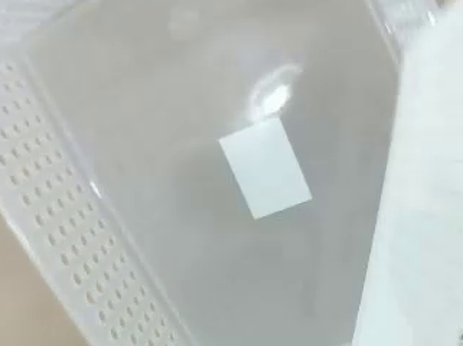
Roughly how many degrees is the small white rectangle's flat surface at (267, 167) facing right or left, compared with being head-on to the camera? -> Left by 5 degrees.
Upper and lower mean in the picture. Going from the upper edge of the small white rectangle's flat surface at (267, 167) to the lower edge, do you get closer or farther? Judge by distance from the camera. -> Farther.
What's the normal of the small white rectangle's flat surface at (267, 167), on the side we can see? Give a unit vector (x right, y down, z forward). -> (-0.14, 0.28, -0.95)
